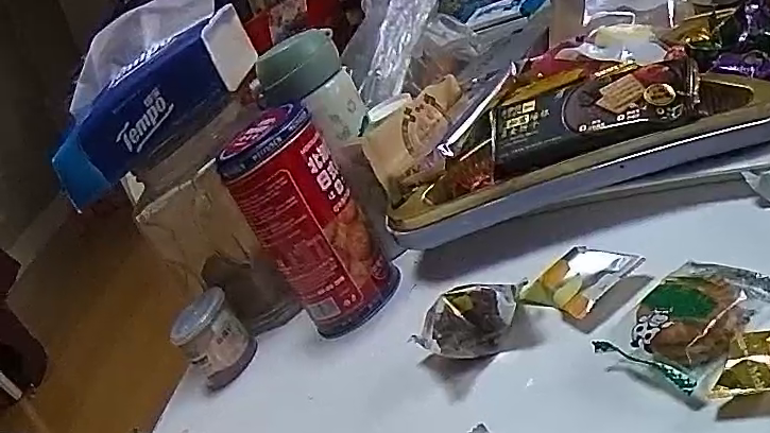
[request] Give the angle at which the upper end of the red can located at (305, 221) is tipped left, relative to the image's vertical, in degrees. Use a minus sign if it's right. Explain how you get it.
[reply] Ends: upper (250, 122); lower (366, 319)
Result: 30
